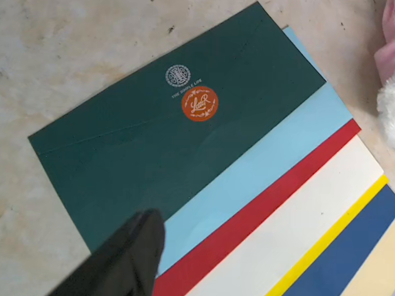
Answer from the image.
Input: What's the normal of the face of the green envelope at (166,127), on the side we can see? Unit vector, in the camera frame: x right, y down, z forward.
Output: x=0.04, y=-0.17, z=-0.98
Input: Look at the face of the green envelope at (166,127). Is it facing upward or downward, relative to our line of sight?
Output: Up
